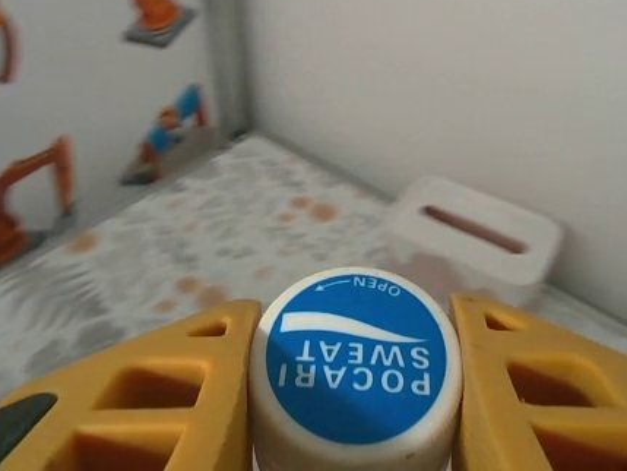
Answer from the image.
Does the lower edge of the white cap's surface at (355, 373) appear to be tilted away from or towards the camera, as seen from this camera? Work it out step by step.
Normal (right, down, forward): [-0.02, -0.68, -0.73]
Result: Towards the camera.
